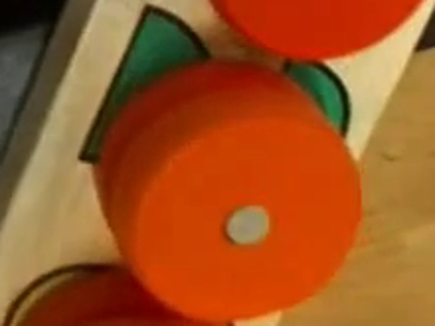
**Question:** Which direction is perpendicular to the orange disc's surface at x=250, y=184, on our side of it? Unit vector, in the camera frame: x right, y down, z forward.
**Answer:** [0.28, 0.44, -0.85]

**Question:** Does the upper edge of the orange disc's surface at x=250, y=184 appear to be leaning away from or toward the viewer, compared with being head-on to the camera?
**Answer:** toward

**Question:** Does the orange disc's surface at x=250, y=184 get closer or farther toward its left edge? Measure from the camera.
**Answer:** closer

